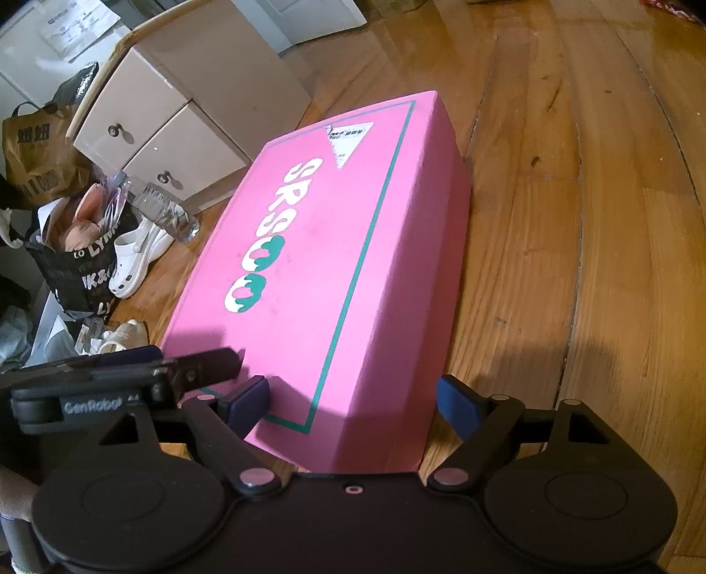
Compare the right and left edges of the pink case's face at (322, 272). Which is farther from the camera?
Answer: Left.
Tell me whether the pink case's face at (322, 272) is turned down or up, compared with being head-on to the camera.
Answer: Up.
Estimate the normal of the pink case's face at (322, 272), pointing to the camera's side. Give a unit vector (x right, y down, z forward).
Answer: x=-0.47, y=-0.50, z=-0.72
